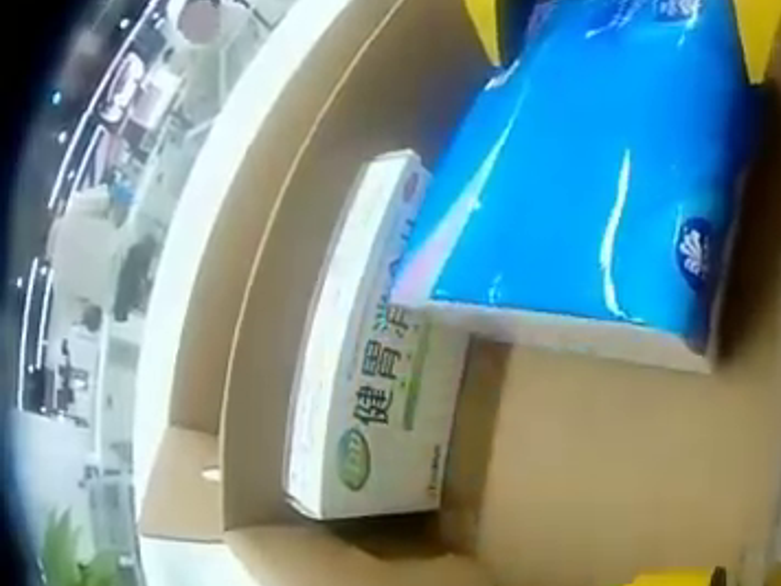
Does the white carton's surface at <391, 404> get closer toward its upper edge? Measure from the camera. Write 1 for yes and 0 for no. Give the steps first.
Normal (right, down, forward): [0.66, 0.09, -0.75]
Result: 1

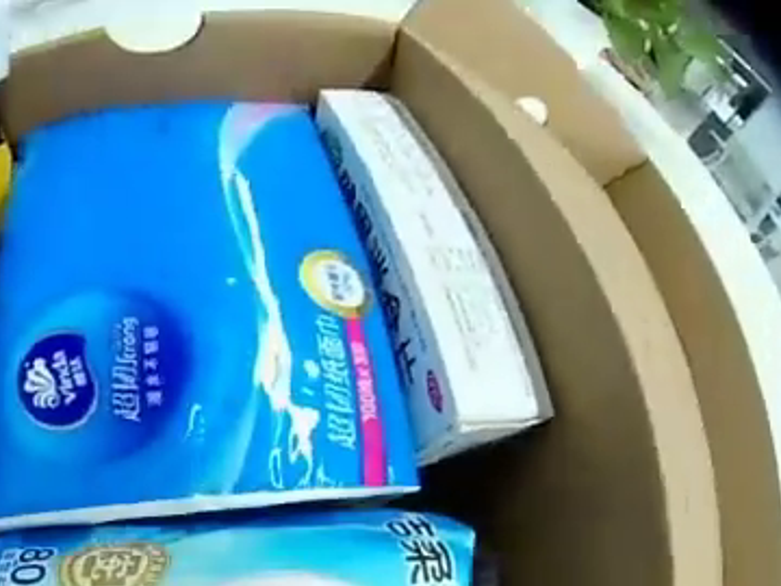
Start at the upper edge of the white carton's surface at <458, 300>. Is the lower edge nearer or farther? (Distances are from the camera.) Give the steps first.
Normal (right, down, forward): [0.30, -0.55, -0.78]
Result: Nearer

